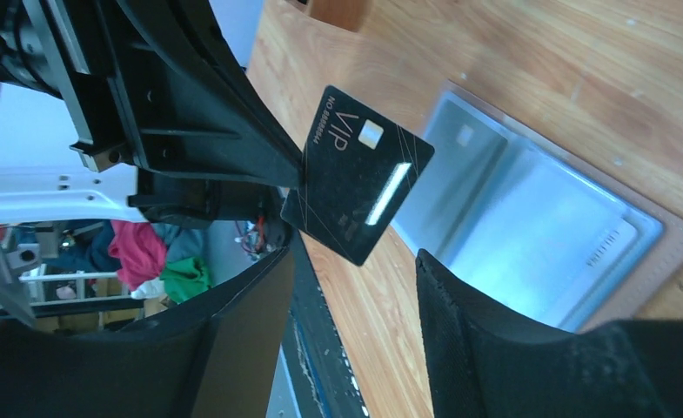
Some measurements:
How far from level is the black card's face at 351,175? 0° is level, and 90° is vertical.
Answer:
42°
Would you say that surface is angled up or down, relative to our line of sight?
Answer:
down
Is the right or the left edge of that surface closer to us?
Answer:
right
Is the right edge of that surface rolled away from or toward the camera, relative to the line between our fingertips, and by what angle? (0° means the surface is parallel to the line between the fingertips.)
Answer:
21° toward
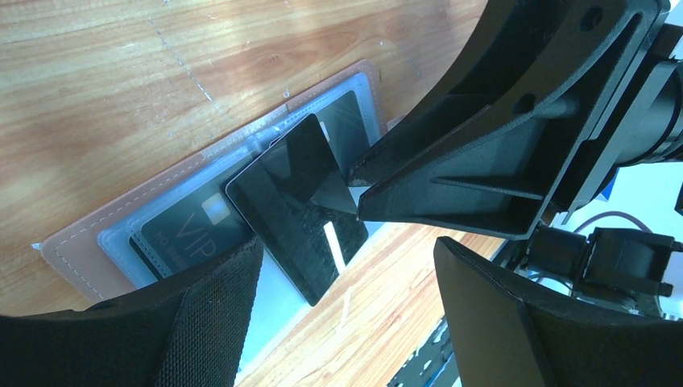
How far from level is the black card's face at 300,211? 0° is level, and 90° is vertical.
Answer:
2°
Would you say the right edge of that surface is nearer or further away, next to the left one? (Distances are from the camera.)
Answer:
further away
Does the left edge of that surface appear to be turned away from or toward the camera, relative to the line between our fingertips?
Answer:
toward
